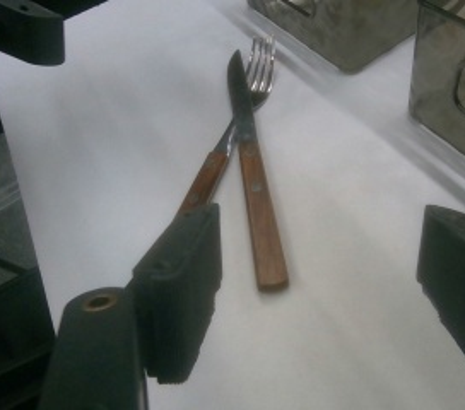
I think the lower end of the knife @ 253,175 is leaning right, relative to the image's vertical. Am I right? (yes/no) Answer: Yes
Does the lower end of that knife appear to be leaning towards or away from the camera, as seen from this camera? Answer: Towards
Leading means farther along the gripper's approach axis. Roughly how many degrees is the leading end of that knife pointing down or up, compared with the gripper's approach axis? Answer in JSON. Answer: {"direction": "up", "degrees": 38}
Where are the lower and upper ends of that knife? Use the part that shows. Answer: 275,290 and 231,52
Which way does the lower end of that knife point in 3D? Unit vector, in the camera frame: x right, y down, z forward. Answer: x=0.11, y=0.80, z=-0.59
